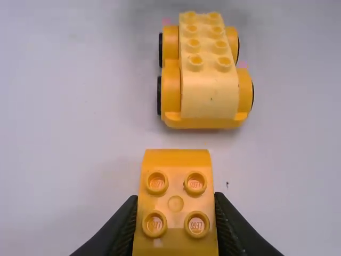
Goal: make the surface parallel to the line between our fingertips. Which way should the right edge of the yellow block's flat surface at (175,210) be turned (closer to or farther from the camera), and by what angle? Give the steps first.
Normal (right, down, forward): (-0.03, -0.52, -0.86)
Line between the fingertips: (1.00, -0.01, -0.03)
Result: 0°
